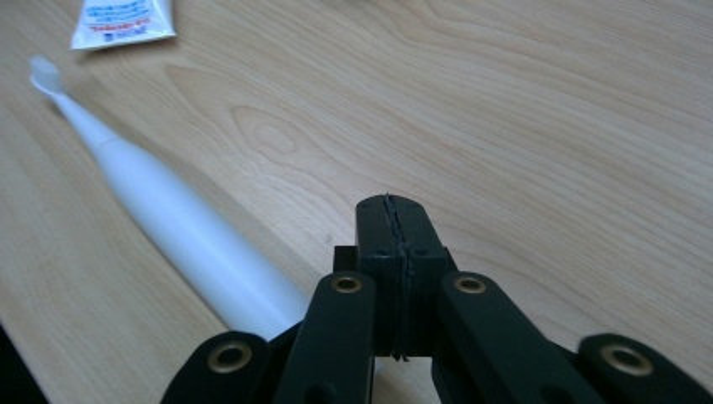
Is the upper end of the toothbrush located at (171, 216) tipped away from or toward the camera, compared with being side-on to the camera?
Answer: away
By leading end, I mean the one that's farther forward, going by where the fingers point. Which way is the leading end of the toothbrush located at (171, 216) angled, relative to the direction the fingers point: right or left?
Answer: left
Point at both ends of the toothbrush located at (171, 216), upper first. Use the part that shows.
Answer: (26, 60) and (283, 337)
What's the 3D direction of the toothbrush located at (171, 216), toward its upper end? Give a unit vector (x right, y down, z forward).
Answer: [-0.73, -0.54, 0.41]
